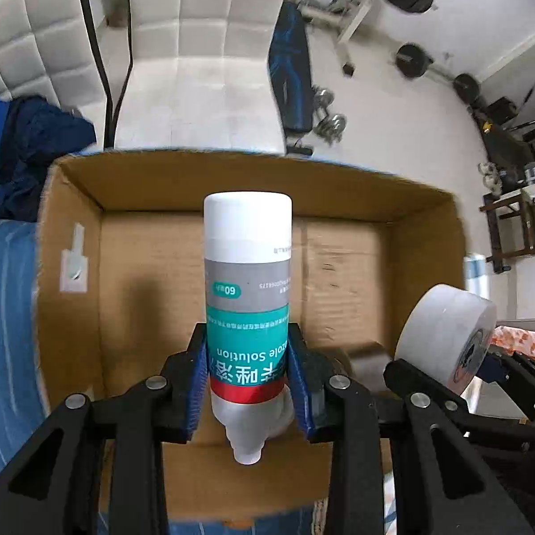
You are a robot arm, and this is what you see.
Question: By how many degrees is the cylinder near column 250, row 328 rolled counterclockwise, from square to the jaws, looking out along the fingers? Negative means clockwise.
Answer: 1

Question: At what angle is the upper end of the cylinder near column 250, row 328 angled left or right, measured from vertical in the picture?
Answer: 0°

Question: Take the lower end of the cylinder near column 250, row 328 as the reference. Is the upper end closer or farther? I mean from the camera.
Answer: Closer

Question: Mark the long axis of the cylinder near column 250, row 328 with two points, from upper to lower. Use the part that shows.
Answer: column 250, row 191 and column 249, row 463

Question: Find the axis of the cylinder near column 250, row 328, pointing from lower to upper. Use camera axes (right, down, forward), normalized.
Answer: x=0.01, y=-0.98, z=-0.20

